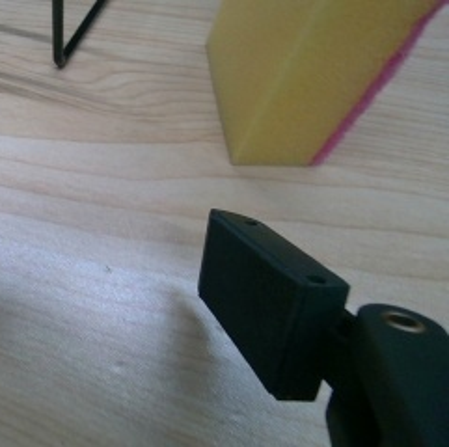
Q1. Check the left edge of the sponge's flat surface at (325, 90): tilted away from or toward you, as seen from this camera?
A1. toward

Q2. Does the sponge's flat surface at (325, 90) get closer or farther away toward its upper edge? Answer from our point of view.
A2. closer

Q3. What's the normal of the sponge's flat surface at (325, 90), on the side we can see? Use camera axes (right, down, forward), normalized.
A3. [0.11, 0.85, -0.51]

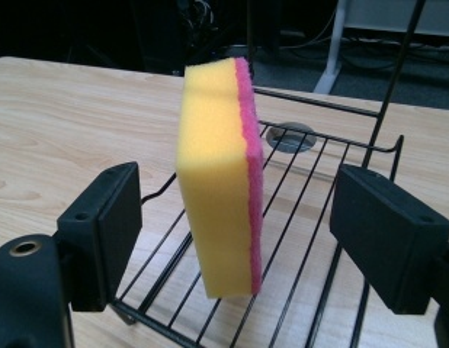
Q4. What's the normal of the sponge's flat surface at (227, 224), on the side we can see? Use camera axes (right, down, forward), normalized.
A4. [0.05, 0.70, -0.71]

